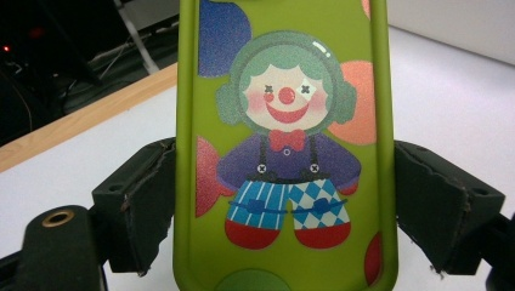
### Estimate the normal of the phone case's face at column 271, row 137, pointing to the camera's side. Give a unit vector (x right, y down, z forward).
x=-0.02, y=-0.05, z=-1.00

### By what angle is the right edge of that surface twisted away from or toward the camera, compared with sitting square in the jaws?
Toward by 1°.

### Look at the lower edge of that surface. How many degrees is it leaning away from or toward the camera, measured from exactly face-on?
Toward by 5°.

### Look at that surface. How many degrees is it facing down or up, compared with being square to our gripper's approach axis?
Up by 20°.

